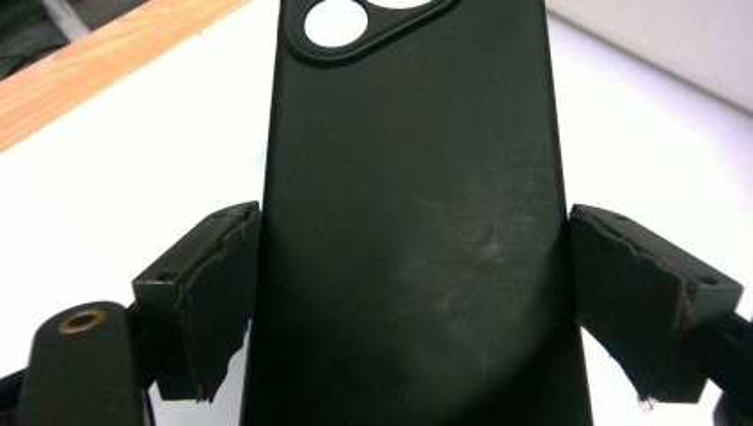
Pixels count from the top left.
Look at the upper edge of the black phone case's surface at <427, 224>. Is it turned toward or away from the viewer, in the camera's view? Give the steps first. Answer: Normal (right, down, forward): x=0.00, y=-0.19, z=-0.98
Result: Away
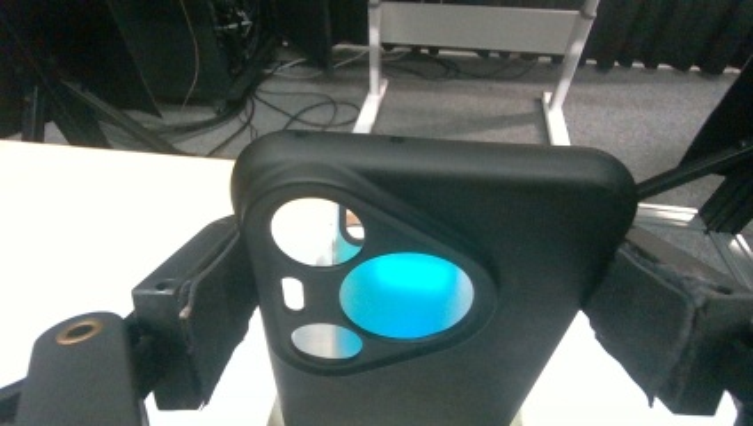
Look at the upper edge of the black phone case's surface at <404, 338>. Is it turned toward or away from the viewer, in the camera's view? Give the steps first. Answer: Normal (right, down, forward): x=-0.04, y=0.51, z=-0.86
Result: Toward
